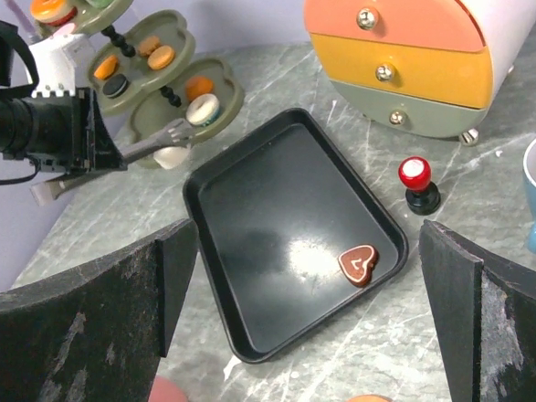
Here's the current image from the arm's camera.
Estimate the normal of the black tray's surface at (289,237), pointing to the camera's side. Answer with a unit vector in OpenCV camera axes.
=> x=-0.46, y=-0.50, z=-0.73
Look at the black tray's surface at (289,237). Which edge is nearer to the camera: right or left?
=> right
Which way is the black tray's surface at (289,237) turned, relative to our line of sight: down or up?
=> up
